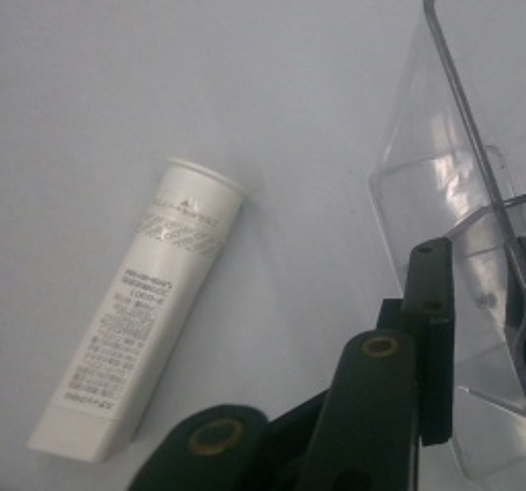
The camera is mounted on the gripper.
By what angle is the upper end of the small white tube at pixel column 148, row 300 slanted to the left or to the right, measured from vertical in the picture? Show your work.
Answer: Ends: upper column 210, row 170; lower column 71, row 457
Result: 26° right
